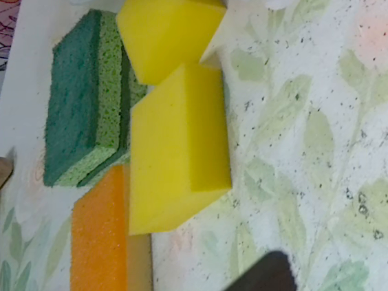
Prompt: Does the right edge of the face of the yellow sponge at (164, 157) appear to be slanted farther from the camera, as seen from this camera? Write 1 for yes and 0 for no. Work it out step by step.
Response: Normal (right, down, forward): [-0.90, -0.04, -0.44]
Result: 0

